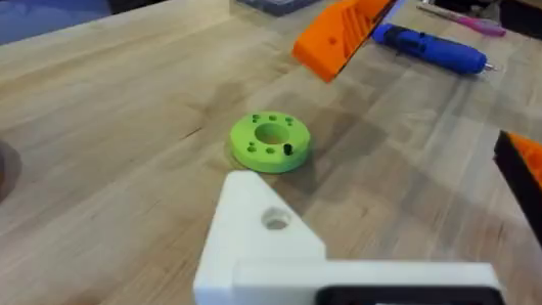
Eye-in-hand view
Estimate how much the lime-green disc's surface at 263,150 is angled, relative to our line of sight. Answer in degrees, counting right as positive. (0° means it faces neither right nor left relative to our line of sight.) 4
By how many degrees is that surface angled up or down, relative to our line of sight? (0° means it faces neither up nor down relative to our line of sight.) 47° up
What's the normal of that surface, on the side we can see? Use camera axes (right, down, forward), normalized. [0.06, -0.73, -0.68]
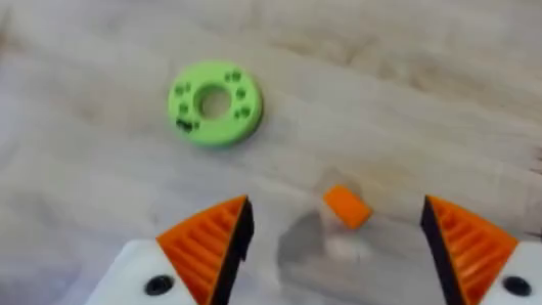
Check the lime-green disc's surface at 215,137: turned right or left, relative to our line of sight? left
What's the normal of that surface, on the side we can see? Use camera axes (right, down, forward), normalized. [-0.18, -0.21, -0.96]
